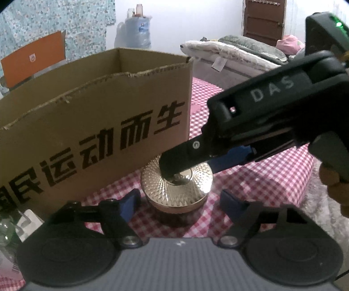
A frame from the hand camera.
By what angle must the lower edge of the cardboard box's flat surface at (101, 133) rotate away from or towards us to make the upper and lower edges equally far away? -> Turn it 30° towards us
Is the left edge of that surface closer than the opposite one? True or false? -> True
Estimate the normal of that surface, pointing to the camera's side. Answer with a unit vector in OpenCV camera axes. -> x=0.60, y=0.54, z=-0.59
